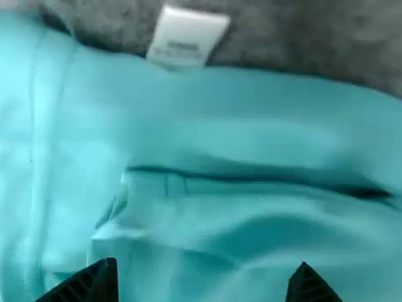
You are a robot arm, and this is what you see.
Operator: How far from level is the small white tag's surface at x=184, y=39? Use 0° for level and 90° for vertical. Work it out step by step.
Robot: Normal (right, down, forward): x=0.06, y=0.85, z=-0.53
Up: x=0.15, y=0.69, z=-0.71
Result: 14 deg
